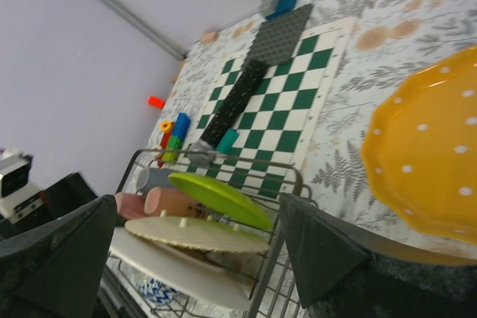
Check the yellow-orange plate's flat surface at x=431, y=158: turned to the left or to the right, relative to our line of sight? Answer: to the left
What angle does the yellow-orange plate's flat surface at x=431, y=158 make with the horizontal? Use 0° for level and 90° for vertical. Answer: 1 deg
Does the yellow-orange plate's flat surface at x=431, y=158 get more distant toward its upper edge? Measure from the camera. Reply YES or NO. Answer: YES
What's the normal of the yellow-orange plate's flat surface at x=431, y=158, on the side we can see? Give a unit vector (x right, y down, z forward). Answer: (-0.65, -0.41, -0.64)
